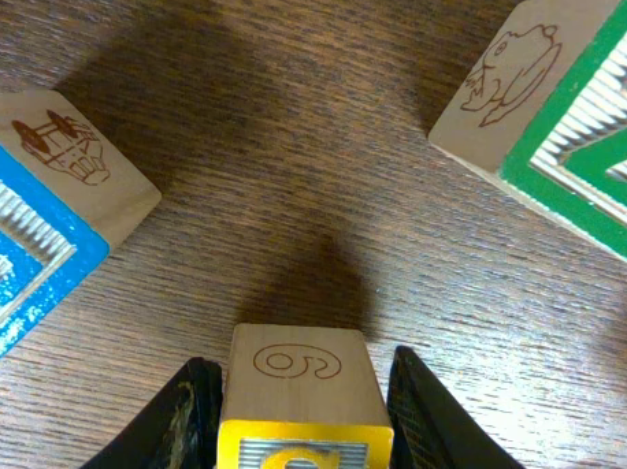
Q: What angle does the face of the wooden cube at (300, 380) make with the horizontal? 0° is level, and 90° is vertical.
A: 90°
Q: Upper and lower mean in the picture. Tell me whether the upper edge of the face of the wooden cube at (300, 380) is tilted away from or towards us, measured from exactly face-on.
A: away
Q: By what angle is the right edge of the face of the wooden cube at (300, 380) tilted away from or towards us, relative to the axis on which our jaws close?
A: away by 3°
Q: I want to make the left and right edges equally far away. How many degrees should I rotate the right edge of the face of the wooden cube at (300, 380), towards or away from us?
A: turn it towards us by 7°
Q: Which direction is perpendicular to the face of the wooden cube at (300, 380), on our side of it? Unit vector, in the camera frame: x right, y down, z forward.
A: [0.08, -0.94, -0.34]
